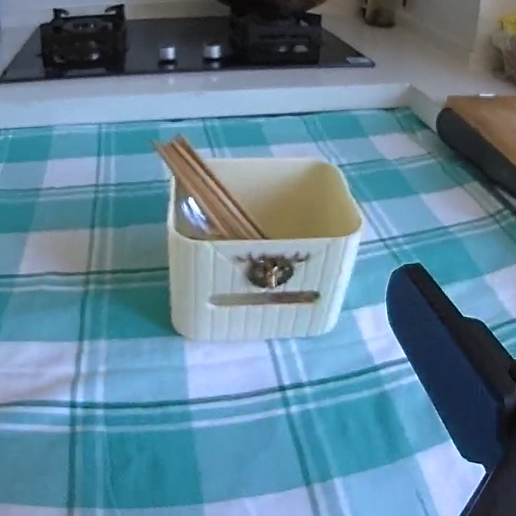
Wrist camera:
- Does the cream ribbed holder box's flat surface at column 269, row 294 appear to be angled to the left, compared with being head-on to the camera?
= no
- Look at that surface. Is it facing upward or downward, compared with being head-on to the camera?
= down
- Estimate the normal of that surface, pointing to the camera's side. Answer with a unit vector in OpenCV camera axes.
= (0.10, 0.67, -0.73)
